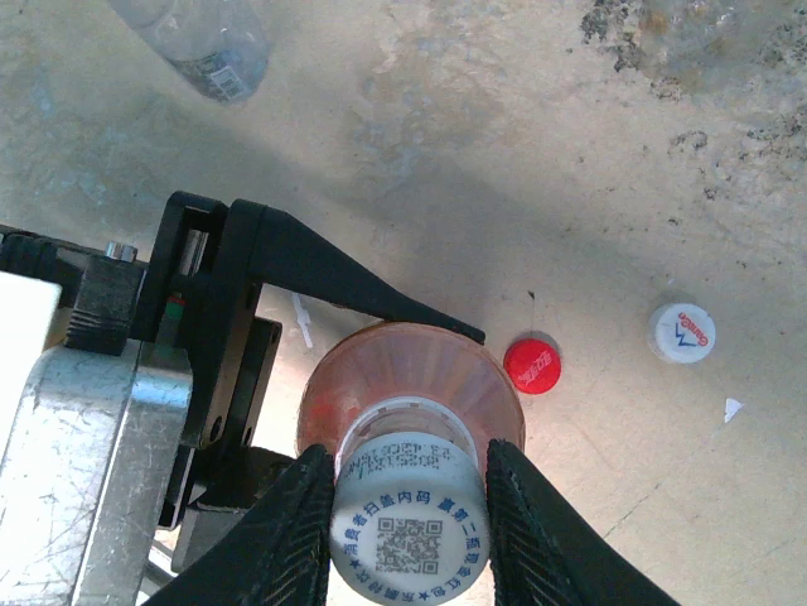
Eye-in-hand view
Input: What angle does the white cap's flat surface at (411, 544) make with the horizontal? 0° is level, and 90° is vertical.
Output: 12°.
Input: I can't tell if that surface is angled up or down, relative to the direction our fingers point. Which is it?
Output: Up.
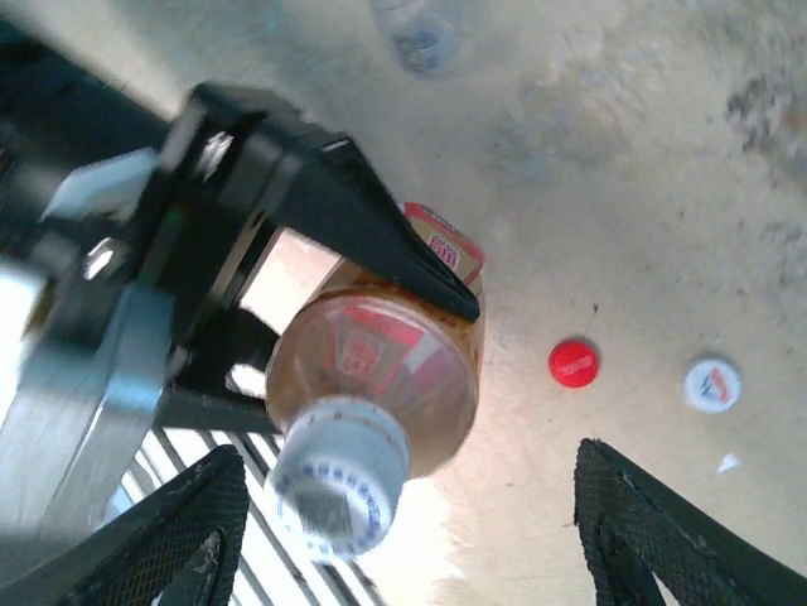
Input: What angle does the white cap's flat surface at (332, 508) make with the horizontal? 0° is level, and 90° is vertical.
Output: 19°.
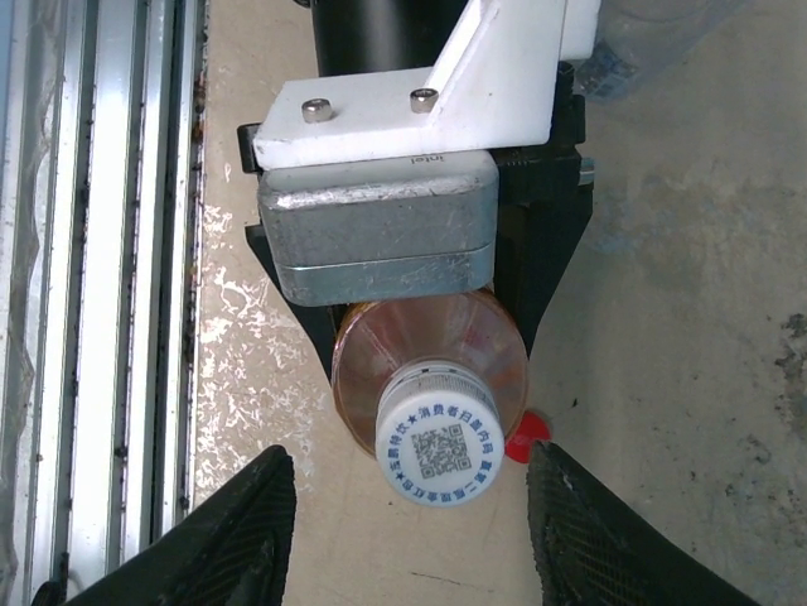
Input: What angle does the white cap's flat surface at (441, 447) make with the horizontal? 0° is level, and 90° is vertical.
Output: 16°.
